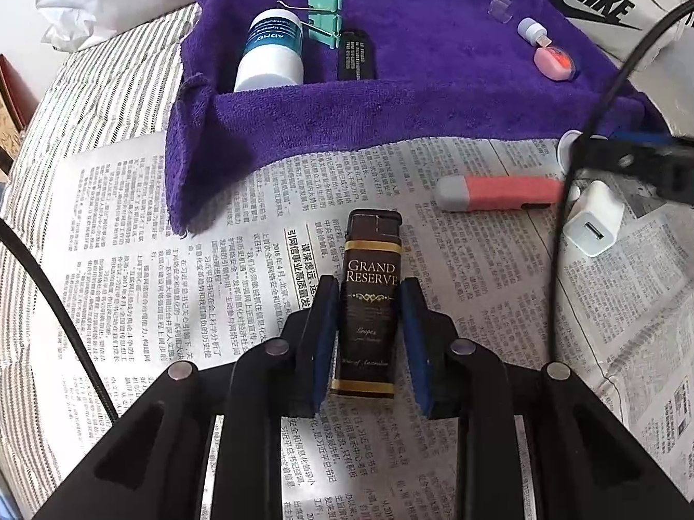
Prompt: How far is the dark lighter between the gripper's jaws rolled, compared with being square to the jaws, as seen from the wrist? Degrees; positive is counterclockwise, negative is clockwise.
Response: -7

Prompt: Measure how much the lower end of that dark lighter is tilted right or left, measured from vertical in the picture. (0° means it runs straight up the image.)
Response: 5 degrees left

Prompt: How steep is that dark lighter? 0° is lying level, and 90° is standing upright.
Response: 3 degrees

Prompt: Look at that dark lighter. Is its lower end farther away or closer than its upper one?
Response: closer

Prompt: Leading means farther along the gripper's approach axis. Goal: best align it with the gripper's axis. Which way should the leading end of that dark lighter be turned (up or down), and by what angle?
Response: turn it 46 degrees down

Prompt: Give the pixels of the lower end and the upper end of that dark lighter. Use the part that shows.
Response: (362, 397) and (378, 209)

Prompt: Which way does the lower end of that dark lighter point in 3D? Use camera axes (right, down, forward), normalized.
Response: (-0.11, 0.94, -0.32)

